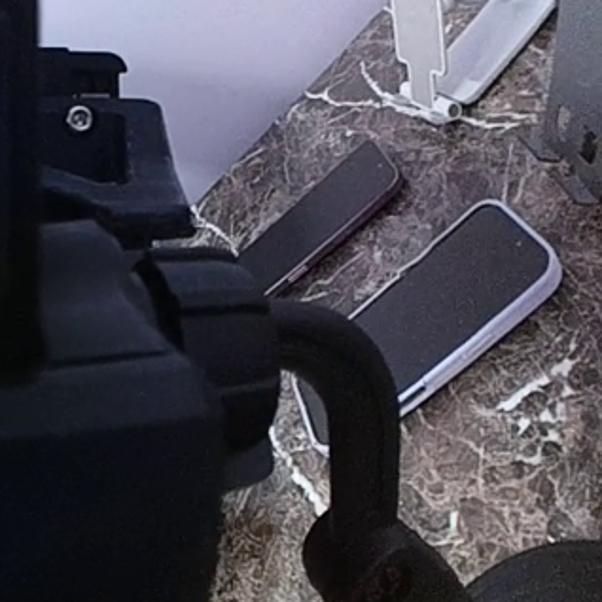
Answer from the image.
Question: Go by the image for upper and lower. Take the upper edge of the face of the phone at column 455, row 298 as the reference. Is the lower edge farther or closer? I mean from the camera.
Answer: Closer

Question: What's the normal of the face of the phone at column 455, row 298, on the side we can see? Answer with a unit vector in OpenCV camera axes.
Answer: (-0.59, -0.58, -0.56)

